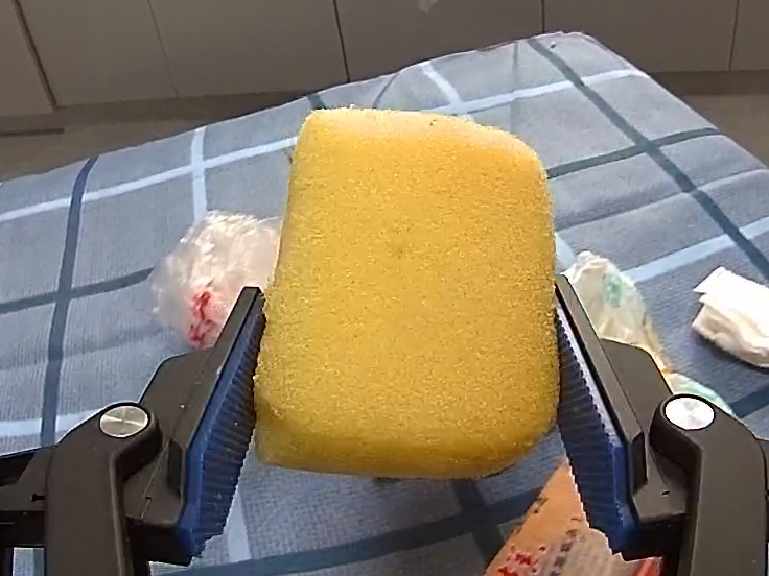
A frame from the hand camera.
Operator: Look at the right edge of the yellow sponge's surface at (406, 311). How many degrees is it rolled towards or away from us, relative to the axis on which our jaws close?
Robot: Away by 2°
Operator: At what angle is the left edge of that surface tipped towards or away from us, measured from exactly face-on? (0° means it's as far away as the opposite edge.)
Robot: Towards by 3°
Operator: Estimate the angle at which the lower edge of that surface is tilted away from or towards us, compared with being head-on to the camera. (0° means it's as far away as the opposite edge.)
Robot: Towards by 19°
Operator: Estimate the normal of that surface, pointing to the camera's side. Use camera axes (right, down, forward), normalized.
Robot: x=0.03, y=-0.36, z=-0.93
